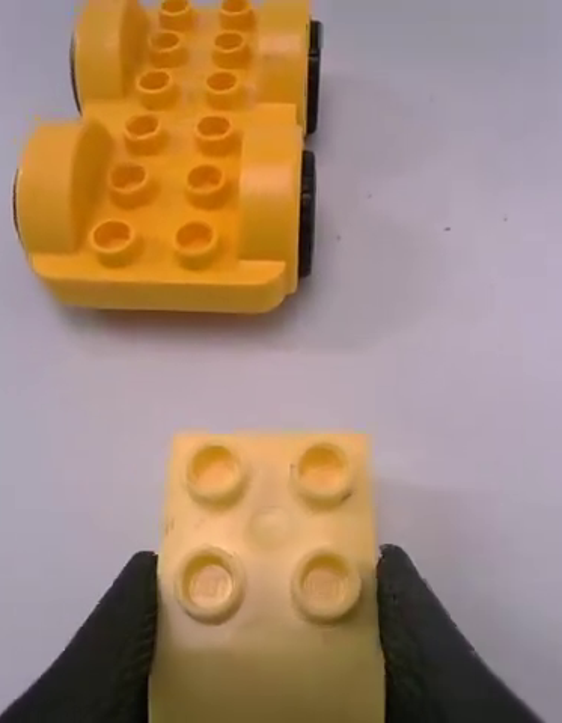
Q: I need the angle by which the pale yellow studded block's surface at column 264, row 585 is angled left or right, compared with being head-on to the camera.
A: 2 deg left
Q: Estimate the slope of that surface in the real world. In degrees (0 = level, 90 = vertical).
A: 3 deg
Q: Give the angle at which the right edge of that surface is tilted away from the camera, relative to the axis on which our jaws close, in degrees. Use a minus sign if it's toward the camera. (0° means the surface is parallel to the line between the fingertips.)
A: -2
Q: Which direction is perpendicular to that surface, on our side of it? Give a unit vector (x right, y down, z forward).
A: [-0.01, -0.46, -0.89]
